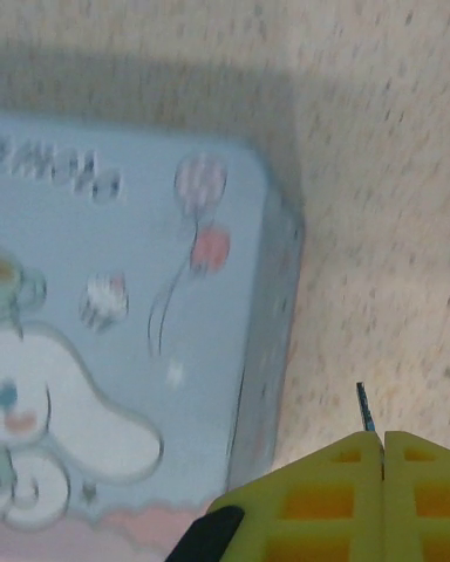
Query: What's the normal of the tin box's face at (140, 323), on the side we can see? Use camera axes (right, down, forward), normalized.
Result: [-0.34, -0.06, -0.94]
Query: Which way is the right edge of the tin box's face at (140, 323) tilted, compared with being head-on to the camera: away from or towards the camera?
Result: Towards.
